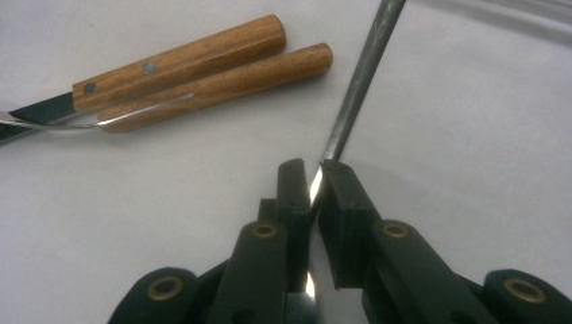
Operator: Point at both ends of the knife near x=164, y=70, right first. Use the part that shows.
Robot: x=283, y=30 and x=15, y=120
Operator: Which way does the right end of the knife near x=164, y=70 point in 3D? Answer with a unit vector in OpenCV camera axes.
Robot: x=0.95, y=-0.31, z=-0.02
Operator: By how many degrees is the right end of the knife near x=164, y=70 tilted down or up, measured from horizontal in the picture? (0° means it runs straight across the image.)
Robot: up by 19°
